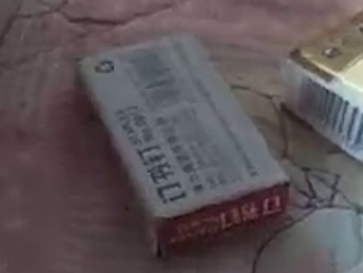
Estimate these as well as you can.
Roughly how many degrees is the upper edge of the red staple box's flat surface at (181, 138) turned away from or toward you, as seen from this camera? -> 46 deg away
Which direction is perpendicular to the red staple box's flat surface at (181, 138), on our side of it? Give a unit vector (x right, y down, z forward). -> [-0.02, -0.72, -0.70]
